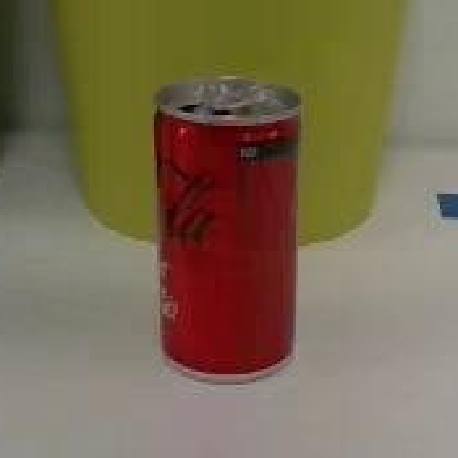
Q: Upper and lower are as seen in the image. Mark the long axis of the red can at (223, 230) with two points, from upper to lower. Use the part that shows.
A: (227, 77) and (219, 379)
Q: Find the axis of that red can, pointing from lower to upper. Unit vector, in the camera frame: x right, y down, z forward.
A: [0.03, -0.90, -0.43]
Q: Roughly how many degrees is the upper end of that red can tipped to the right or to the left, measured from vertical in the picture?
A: 1° right.
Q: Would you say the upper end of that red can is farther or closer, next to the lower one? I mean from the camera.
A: Closer.
